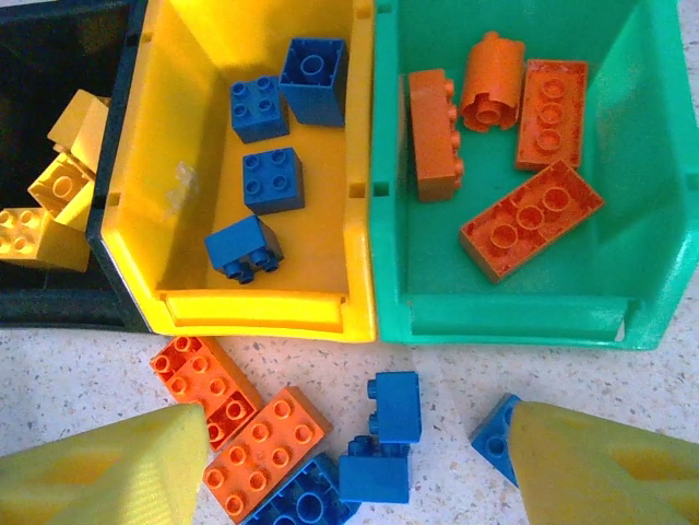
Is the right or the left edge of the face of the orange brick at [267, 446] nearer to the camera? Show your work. Normal (right, down, forward): x=-0.20, y=-0.26, z=-0.94
Result: The right edge.
